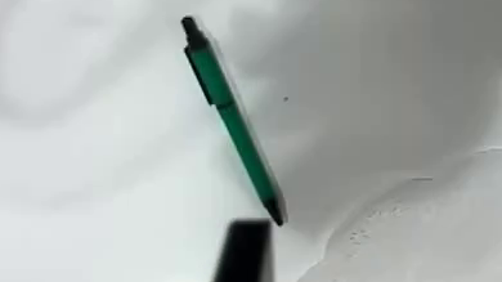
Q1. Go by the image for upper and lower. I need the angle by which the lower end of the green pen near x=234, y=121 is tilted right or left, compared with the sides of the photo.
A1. 26° right

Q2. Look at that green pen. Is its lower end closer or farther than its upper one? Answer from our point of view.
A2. farther

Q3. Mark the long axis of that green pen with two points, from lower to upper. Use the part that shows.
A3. x=283, y=224 and x=183, y=17

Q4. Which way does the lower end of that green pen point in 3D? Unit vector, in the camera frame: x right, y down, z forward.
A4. (0.39, 0.82, 0.41)

